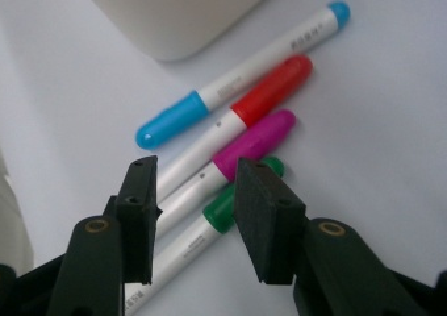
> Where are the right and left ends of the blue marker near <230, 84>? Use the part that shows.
<348, 6> and <138, 145>
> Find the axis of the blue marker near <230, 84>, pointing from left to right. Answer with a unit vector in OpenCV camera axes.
x=0.85, y=-0.52, z=-0.05
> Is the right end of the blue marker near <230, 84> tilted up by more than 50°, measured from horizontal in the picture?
no
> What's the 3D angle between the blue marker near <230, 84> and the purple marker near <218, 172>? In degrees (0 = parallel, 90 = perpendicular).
9°
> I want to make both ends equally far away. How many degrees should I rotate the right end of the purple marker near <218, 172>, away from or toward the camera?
turn it away from the camera by 4°
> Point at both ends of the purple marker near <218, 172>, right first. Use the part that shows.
<290, 111> and <150, 229>
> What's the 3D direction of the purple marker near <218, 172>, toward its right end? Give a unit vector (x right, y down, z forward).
x=0.76, y=-0.65, z=-0.02
